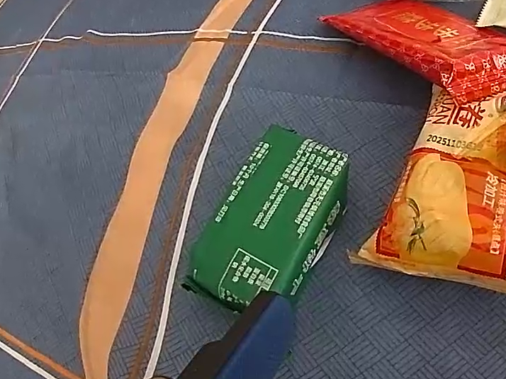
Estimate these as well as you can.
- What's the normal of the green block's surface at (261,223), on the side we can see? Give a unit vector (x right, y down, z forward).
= (-0.35, -0.46, -0.81)
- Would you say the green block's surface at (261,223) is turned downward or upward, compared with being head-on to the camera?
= up
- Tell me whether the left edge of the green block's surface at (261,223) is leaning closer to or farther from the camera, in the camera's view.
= farther
